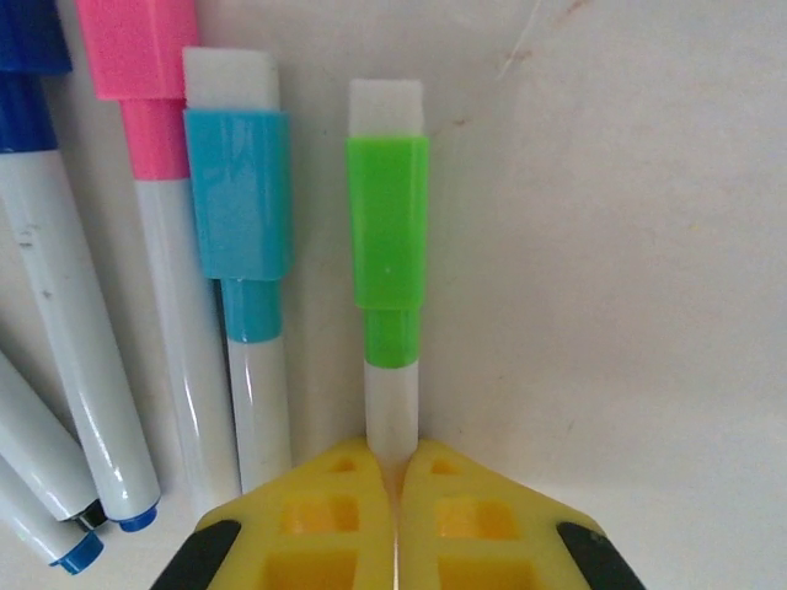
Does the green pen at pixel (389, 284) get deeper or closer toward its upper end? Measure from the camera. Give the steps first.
Ends: upper (382, 79); lower (396, 486)
Axis, lower to upper (right, down, forward): [-0.03, -0.90, -0.43]
Result: Closer

